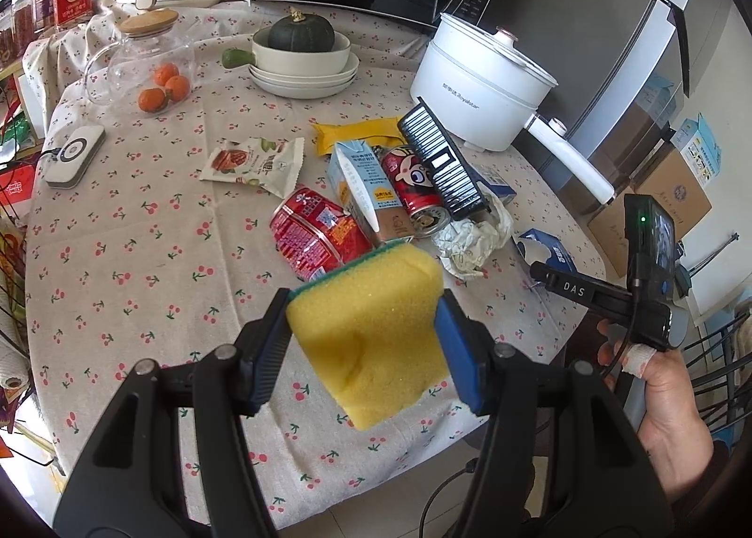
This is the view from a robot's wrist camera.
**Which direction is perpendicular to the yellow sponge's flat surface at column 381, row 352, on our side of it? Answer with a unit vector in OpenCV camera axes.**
x=0.35, y=0.39, z=-0.85

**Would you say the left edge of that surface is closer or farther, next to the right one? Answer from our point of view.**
Closer.

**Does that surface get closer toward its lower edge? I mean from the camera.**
No.

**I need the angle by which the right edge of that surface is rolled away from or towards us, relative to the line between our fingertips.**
Away by 17°.

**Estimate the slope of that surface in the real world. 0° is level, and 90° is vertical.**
50°.

